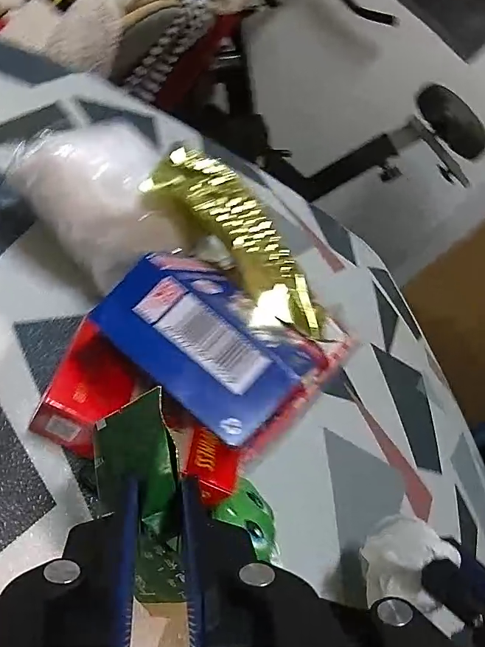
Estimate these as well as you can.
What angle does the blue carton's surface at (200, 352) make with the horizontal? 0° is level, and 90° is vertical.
39 degrees
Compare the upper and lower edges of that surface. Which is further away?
the upper edge
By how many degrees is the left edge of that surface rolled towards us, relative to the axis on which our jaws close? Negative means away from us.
-4
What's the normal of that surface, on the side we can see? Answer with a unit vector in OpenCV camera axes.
(0.12, -0.41, -0.90)
